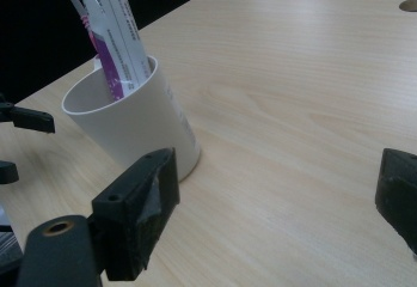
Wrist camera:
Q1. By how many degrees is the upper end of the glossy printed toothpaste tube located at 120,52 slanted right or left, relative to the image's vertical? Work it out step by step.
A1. Ends: upper 106,0; lower 131,97
Result: 15° left

